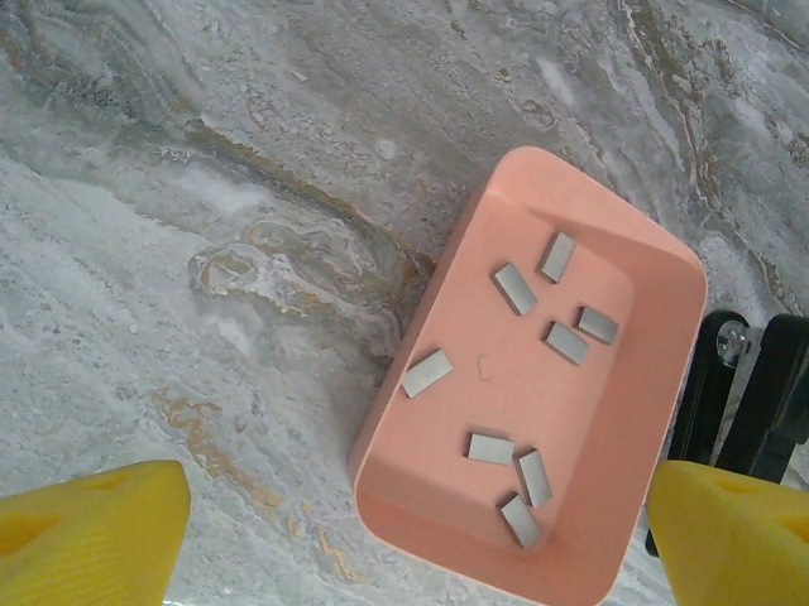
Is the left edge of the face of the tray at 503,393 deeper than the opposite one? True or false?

false

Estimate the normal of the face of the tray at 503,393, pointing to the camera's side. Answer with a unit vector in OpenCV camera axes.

(0.30, -0.08, -0.95)

